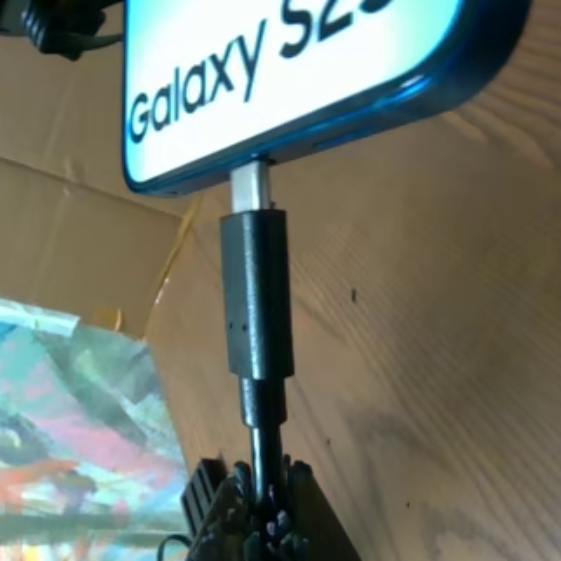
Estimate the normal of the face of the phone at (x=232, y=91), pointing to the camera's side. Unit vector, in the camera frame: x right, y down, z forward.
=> [-0.76, -0.01, -0.65]
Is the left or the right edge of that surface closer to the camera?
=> The right edge.
